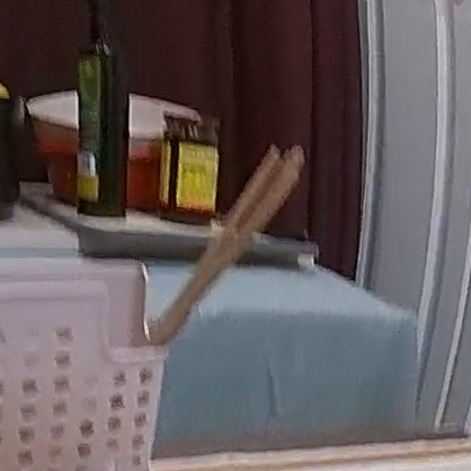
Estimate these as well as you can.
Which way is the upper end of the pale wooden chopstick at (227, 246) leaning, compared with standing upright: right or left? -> right
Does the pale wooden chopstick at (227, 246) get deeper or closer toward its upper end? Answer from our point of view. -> closer
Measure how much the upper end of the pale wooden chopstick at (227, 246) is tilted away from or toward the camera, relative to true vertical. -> 6 degrees toward the camera
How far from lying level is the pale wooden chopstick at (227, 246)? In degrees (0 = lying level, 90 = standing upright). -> 58 degrees
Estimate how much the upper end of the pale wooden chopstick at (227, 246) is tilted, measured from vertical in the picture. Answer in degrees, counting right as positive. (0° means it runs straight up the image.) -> 37
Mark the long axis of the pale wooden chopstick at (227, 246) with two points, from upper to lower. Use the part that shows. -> (299, 148) and (151, 344)
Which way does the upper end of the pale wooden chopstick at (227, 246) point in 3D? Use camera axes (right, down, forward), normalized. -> (0.61, -0.78, -0.17)
